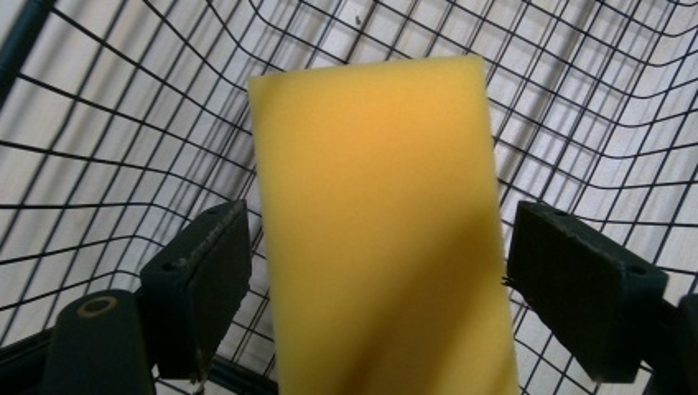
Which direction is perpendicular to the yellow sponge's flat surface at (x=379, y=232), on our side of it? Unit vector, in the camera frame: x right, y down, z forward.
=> x=0.03, y=-0.03, z=-1.00
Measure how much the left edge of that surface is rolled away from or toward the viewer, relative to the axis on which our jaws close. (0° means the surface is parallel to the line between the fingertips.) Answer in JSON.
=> {"direction": "toward", "degrees": 2}
